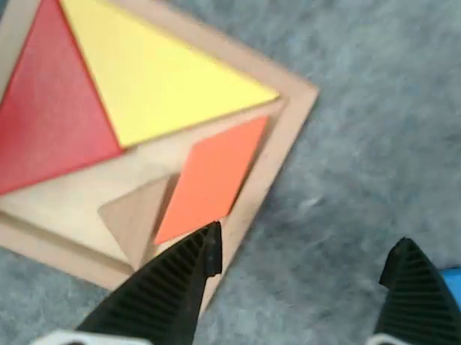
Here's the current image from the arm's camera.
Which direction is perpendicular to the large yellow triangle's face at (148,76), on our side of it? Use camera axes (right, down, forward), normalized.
x=0.05, y=0.16, z=-0.99
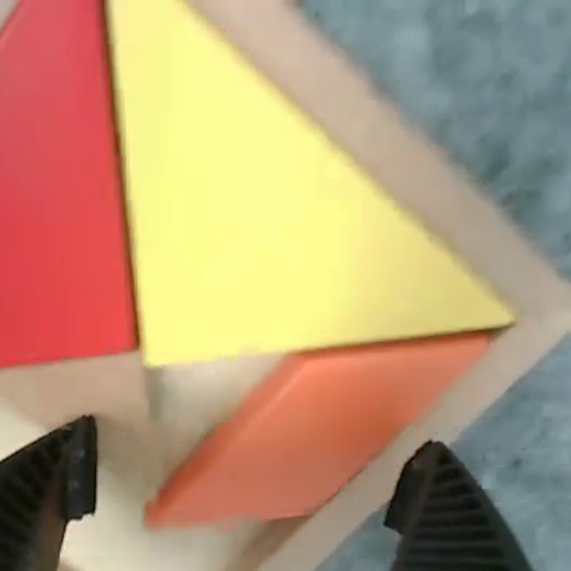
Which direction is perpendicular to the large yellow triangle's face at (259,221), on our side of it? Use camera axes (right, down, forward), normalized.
x=0.26, y=0.30, z=-0.92
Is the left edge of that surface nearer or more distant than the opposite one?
Nearer
